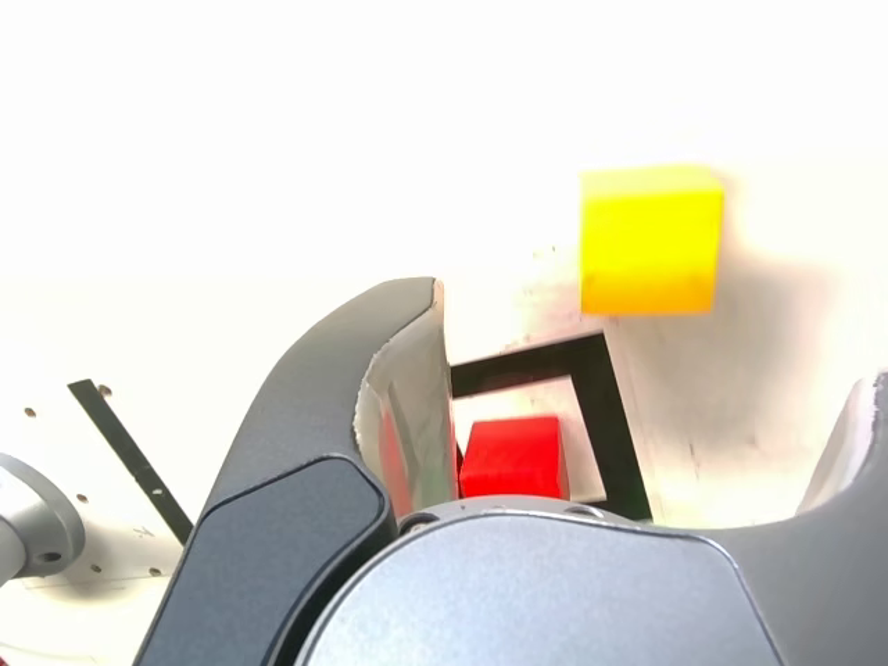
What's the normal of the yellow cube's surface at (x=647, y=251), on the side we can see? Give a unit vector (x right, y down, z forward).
[-0.19, 0.42, -0.89]
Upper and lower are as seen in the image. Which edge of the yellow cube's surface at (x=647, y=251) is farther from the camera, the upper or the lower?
Lower
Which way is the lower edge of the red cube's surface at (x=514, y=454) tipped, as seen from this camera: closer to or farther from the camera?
Closer
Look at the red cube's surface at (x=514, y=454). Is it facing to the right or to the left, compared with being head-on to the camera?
Left
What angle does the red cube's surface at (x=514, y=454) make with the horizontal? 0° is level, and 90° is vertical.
90 degrees
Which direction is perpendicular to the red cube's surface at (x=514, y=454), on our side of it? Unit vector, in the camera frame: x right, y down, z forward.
[-0.23, -0.89, -0.39]
